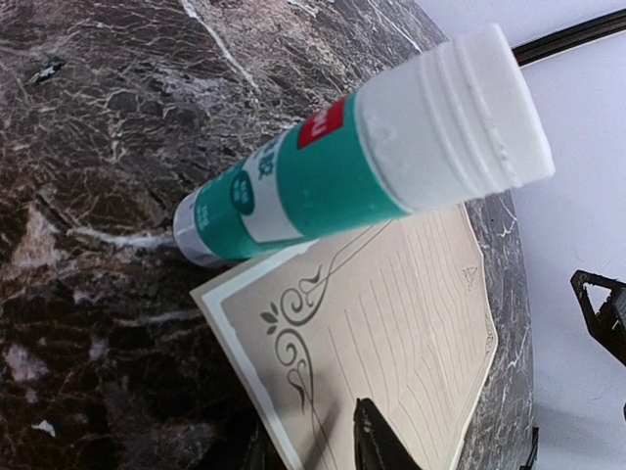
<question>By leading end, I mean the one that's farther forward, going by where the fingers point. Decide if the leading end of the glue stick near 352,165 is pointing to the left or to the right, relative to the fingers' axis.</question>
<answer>Left</answer>
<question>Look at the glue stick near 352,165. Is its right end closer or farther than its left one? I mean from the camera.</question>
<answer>Closer</answer>
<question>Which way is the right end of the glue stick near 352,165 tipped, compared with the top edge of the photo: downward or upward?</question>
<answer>Up</answer>
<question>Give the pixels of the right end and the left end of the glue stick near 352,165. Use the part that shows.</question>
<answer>532,97 and 177,242</answer>
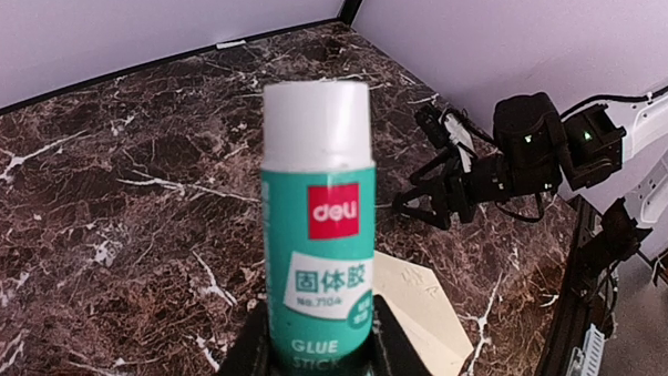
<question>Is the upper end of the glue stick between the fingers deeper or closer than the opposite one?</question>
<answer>Closer</answer>
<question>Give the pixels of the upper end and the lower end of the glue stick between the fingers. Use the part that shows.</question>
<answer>315,82 and 322,373</answer>
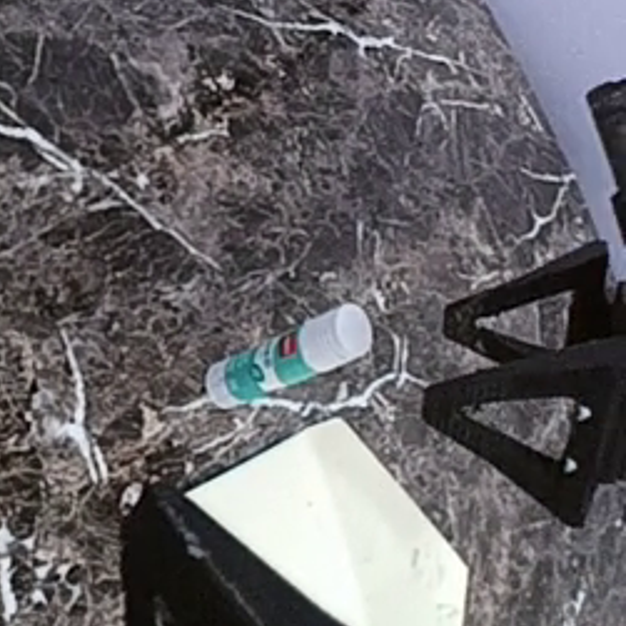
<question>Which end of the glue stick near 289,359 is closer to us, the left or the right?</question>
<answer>Right</answer>
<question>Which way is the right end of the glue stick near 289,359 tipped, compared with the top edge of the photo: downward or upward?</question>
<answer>Up</answer>
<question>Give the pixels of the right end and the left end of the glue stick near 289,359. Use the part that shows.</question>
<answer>369,322 and 207,392</answer>
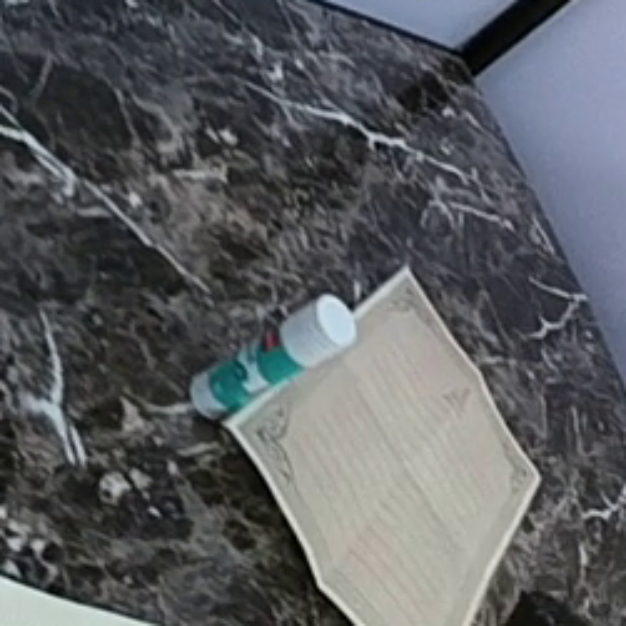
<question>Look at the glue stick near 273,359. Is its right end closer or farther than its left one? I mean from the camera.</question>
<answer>Closer</answer>
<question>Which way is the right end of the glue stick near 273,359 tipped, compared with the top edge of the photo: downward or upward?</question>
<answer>Up</answer>
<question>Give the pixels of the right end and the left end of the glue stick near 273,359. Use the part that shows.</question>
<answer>351,312 and 194,405</answer>
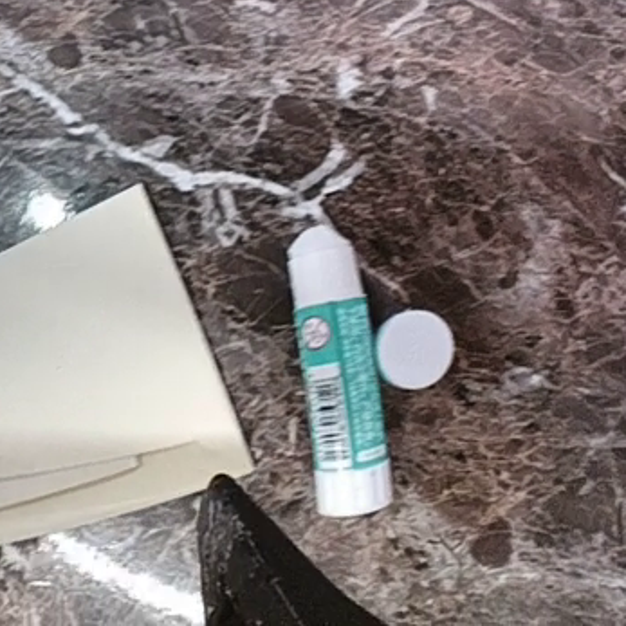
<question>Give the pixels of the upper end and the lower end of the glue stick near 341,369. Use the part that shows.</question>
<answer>316,226 and 357,515</answer>
